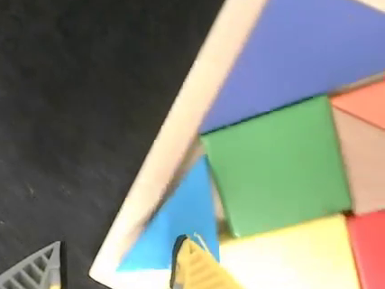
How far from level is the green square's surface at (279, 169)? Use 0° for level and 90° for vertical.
2 deg
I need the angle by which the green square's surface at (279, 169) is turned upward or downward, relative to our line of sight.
14 deg downward
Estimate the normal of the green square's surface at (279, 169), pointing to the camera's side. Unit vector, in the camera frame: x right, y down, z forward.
x=0.04, y=0.17, z=-0.98
